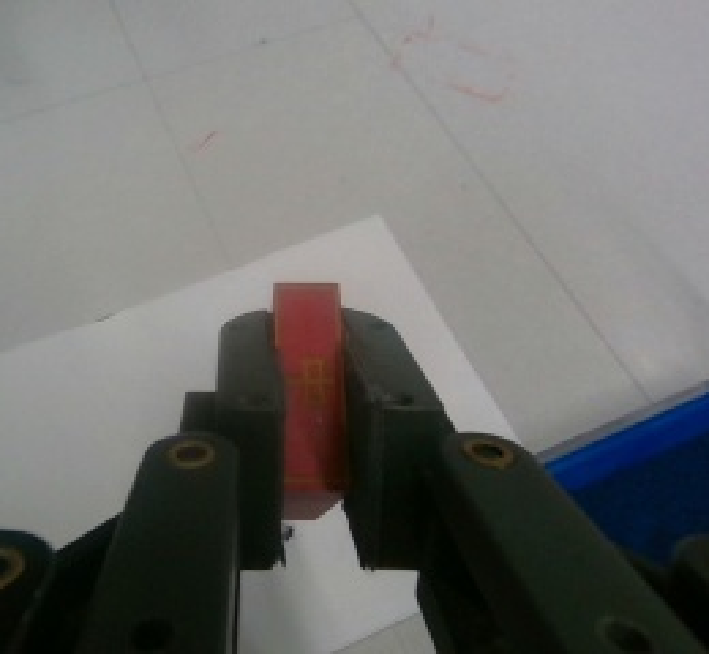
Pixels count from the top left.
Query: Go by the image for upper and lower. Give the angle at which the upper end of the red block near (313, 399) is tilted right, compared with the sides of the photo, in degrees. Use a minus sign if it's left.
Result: -1
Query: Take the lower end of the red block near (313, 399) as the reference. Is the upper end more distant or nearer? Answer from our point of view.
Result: More distant.
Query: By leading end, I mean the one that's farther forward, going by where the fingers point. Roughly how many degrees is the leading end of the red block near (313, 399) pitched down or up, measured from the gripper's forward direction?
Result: 47° up.
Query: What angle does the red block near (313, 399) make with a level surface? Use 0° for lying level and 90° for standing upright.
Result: 2°.
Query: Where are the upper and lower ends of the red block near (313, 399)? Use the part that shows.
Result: (310, 283) and (316, 519)
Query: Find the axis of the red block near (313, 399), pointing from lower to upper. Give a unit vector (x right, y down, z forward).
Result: x=-0.05, y=-0.91, z=0.41
